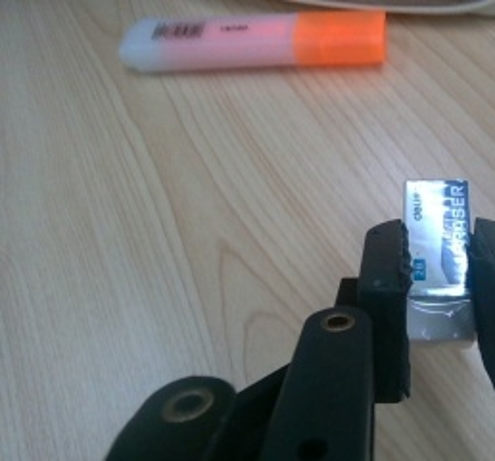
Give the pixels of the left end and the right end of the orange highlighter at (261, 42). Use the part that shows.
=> (117, 46) and (385, 39)
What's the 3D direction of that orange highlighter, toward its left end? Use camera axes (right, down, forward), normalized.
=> [-0.92, 0.01, 0.39]
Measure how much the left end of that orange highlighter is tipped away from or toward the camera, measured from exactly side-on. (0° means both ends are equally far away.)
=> Away by 21°.
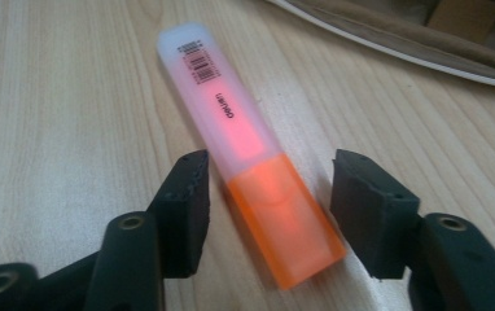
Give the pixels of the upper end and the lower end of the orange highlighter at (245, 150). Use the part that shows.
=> (173, 26) and (316, 273)
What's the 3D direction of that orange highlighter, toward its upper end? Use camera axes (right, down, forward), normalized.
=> [-0.47, -0.81, 0.37]
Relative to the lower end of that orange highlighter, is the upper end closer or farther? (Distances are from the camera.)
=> Farther.
